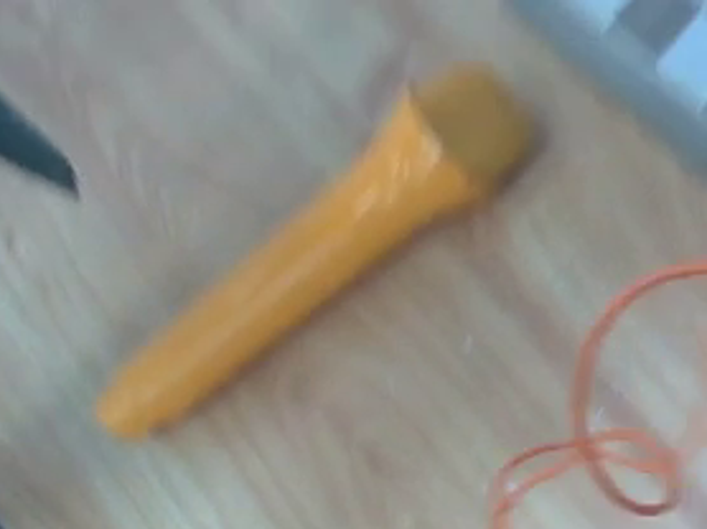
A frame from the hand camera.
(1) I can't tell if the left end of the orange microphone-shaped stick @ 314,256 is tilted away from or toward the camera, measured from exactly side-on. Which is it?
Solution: away
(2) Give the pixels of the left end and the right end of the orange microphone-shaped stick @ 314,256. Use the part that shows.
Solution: 112,431 and 507,90
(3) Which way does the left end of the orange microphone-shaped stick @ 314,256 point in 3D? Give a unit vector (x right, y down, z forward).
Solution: x=-0.69, y=0.61, z=0.38
